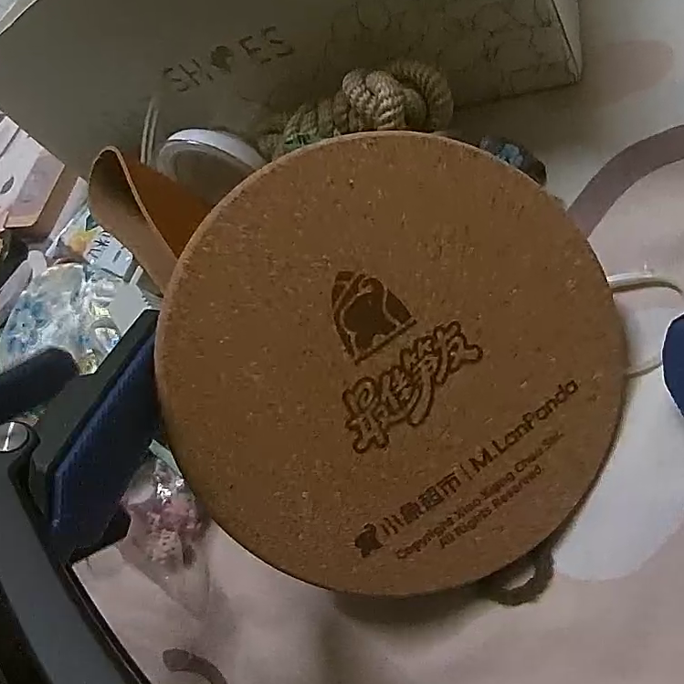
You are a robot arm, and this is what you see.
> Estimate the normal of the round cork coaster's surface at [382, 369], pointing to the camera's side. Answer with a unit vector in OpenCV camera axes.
[0.11, 0.07, -0.99]
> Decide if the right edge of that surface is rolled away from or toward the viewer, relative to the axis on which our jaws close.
Away from the viewer
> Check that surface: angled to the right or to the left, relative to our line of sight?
To the right
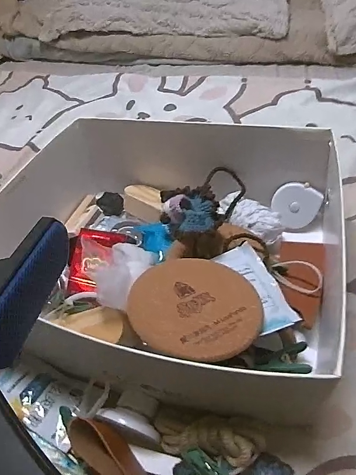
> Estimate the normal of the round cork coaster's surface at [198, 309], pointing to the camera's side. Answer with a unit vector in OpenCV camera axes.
[0.04, -0.75, -0.66]
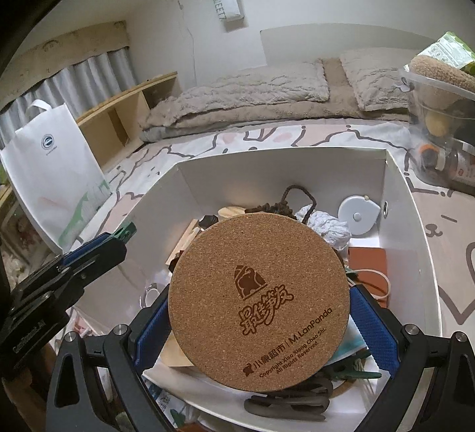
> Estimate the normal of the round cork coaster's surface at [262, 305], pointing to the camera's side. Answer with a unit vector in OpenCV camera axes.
[0.00, -0.35, -0.94]
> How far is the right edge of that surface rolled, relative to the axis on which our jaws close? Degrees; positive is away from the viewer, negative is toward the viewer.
8
